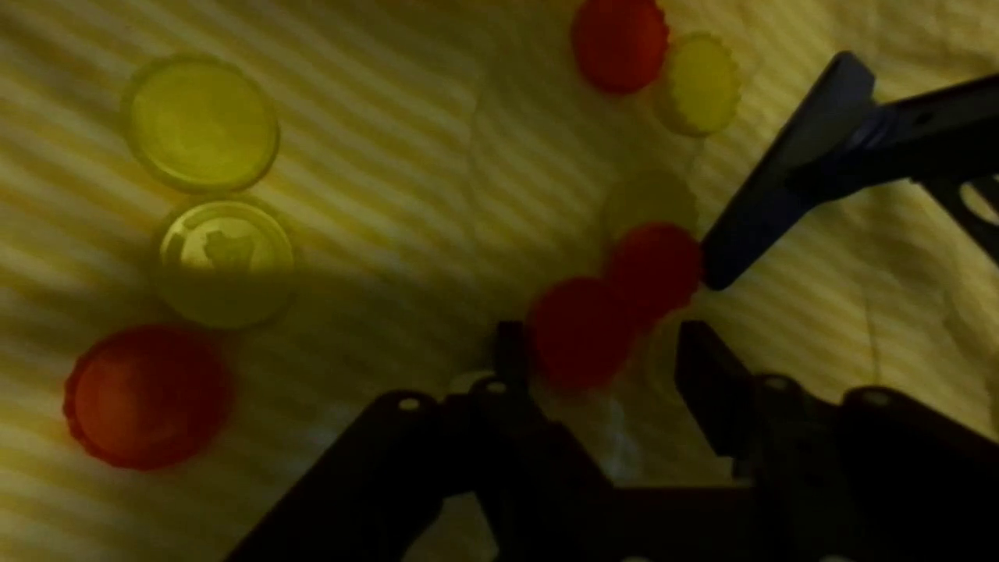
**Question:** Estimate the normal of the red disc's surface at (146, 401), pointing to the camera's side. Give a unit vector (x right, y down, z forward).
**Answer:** [0.28, -0.02, -0.96]

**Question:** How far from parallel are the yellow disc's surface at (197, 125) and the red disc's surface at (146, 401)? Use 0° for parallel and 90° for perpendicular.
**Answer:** 6 degrees

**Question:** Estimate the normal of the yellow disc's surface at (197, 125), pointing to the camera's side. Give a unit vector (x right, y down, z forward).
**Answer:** [0.38, -0.01, -0.93]

